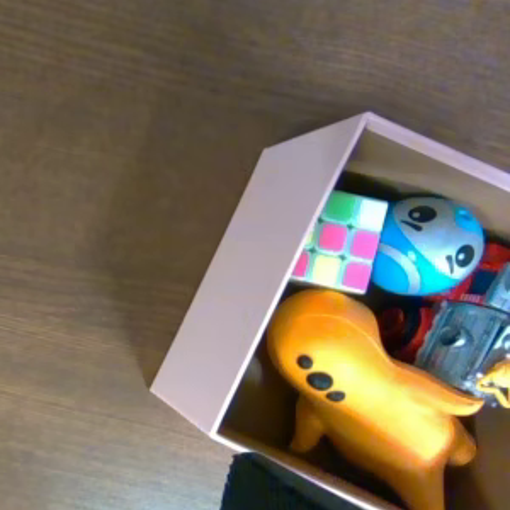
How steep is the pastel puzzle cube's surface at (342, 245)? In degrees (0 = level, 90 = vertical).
2 deg
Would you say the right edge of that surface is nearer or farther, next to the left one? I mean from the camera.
farther
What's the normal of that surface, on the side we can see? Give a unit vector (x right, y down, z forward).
[0.40, 0.00, -0.92]
